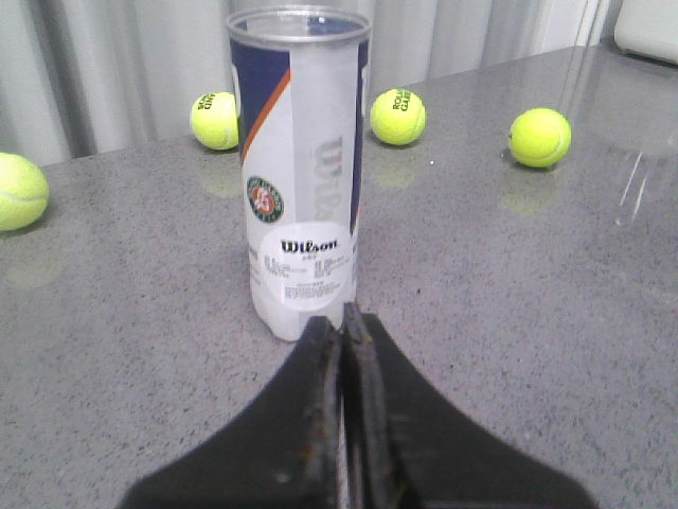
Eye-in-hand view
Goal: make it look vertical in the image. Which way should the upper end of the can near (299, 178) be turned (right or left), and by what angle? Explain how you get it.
Ends: upper (305, 5); lower (294, 339)
Result: Turn it 2° left
